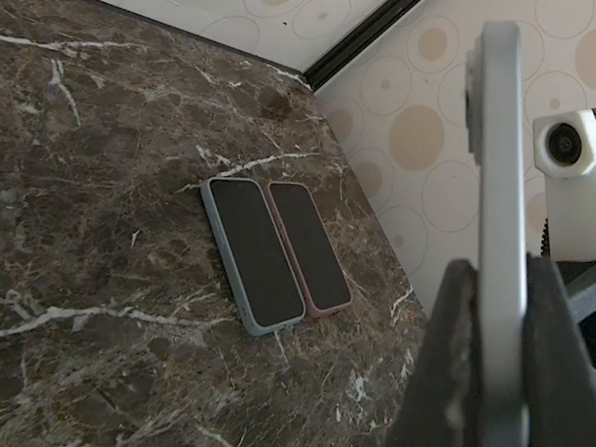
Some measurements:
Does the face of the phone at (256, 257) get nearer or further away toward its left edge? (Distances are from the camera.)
Nearer.
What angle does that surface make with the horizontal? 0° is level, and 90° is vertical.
1 degree.
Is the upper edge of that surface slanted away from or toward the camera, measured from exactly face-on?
Away from the camera.
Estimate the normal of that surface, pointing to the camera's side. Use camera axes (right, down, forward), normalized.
[0.68, -0.53, -0.51]
